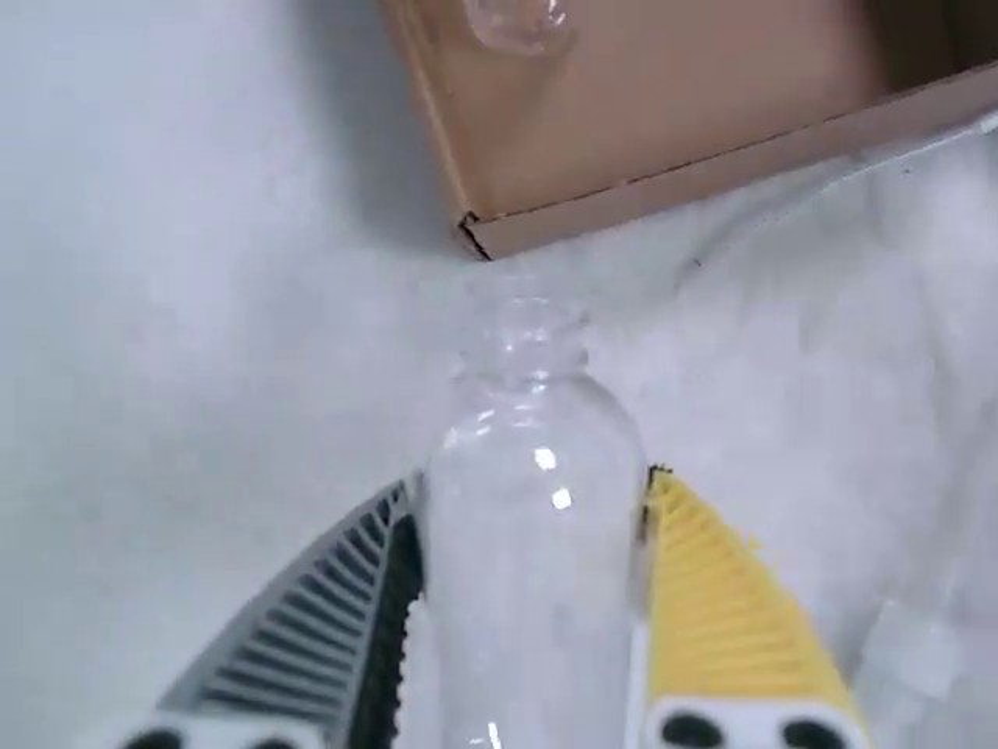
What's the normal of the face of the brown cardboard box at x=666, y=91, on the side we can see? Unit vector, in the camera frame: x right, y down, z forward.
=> [-0.06, -0.01, -1.00]
